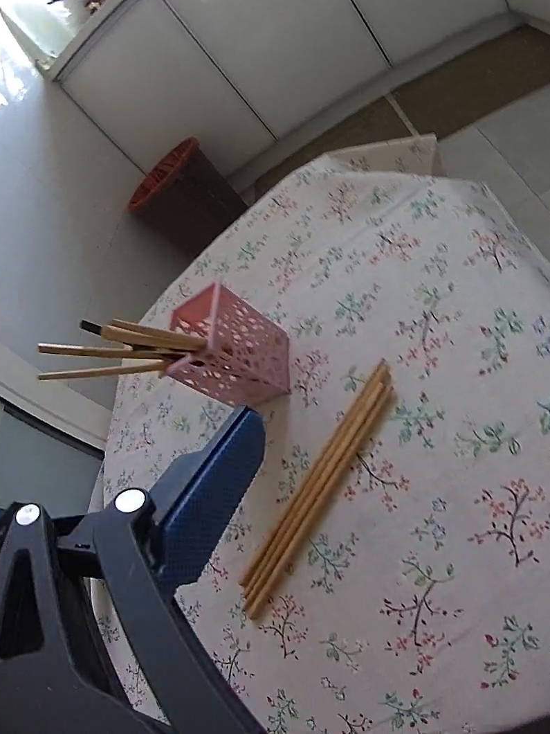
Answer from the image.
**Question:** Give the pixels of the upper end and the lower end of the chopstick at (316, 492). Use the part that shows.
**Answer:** (392, 369) and (242, 612)

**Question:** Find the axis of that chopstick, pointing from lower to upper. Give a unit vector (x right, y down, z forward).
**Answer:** [0.55, -0.83, -0.06]

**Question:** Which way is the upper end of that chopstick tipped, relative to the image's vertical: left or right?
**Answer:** Right

